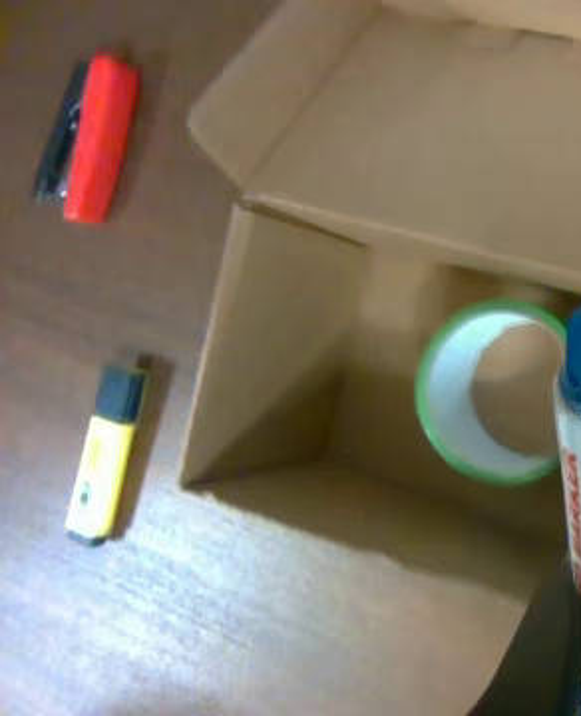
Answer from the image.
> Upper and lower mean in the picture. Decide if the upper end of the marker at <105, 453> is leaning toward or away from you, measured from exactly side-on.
Toward me
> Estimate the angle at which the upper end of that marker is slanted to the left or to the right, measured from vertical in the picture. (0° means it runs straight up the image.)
13° to the right
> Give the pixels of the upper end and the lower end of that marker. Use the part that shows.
<125, 366> and <84, 546>
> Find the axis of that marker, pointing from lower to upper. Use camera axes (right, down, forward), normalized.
x=0.21, y=-0.95, z=-0.21
